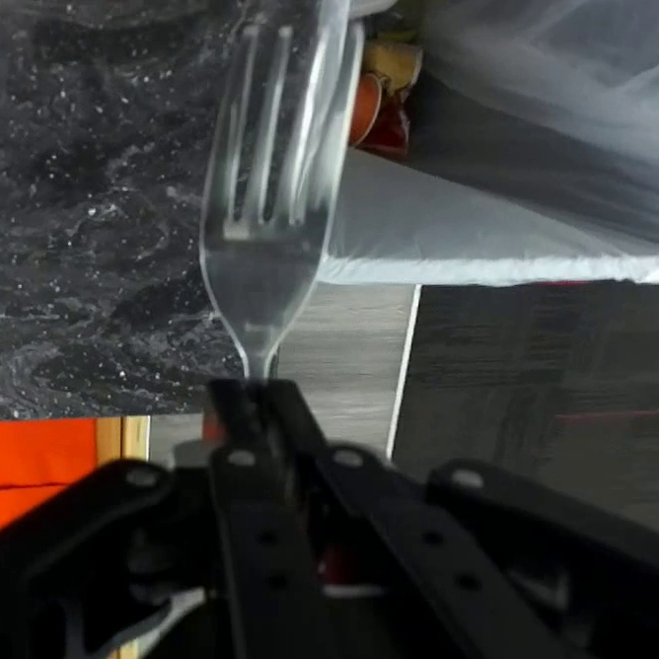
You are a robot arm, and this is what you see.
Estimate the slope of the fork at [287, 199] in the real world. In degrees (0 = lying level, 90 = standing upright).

22 deg

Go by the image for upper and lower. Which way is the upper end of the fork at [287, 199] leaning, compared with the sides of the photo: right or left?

right

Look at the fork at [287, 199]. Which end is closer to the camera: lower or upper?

lower

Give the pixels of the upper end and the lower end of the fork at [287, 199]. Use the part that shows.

[354, 2] and [229, 372]

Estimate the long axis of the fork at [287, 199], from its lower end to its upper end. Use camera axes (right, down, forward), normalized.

(0.29, -0.94, 0.20)

